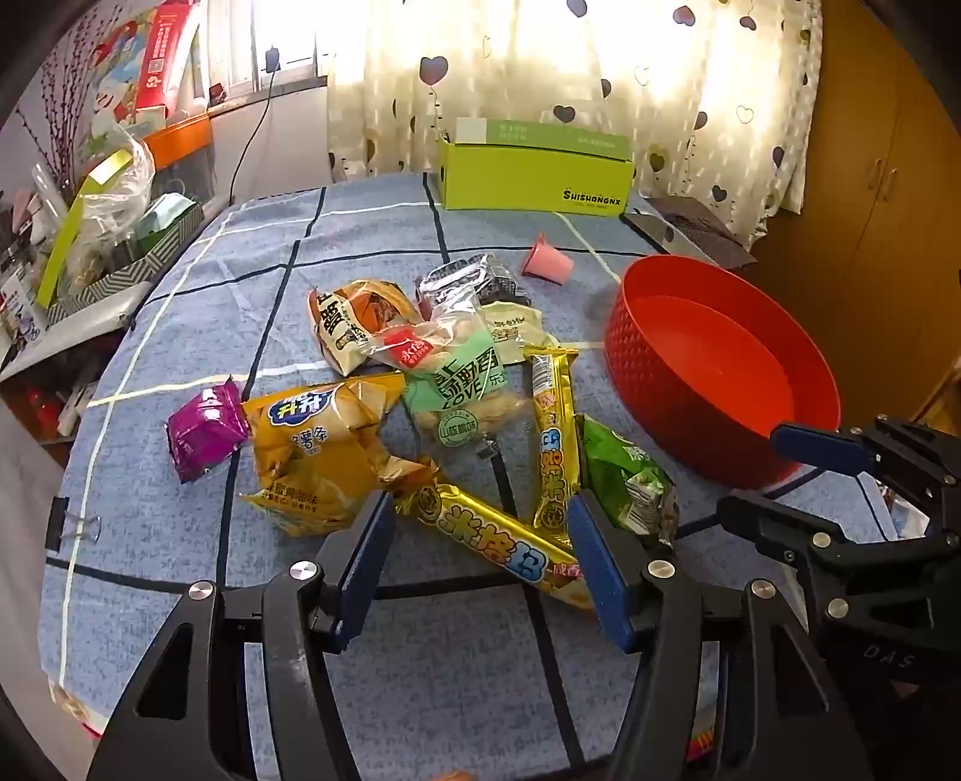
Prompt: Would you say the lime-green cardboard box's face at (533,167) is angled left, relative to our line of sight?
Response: No.

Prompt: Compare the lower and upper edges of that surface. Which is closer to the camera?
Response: The upper edge.

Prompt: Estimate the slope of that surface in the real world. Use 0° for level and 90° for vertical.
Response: 89°.

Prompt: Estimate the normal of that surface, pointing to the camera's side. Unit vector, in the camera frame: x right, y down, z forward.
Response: [0.17, 0.74, -0.65]

